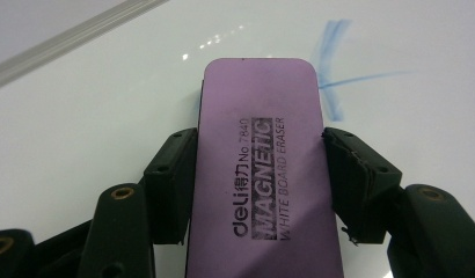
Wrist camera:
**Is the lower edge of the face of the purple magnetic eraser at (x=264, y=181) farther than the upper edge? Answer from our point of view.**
no

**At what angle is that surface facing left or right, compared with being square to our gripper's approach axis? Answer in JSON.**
{"direction": "left", "degrees": 1}

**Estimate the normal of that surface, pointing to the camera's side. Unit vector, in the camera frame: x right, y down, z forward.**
(-0.01, -0.40, -0.92)

